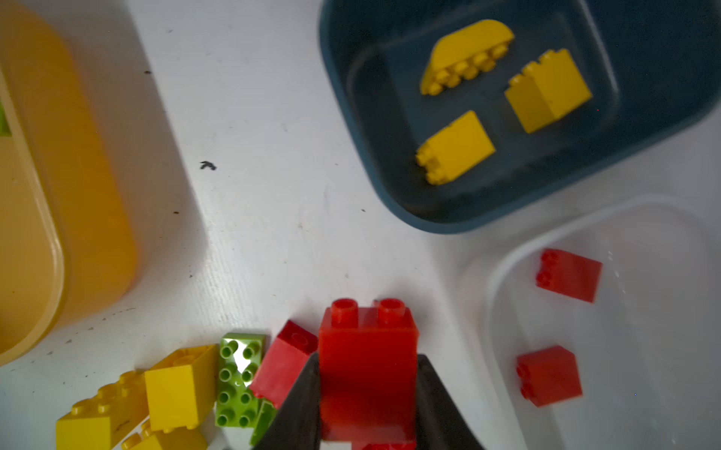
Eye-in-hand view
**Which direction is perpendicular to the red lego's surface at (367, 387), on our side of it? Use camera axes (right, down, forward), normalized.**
[-0.01, 0.07, -1.00]

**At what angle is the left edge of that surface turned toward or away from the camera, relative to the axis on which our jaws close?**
0 degrees

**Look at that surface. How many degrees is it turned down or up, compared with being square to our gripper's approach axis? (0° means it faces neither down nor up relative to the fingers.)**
up by 23 degrees

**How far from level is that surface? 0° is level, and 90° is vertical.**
5 degrees

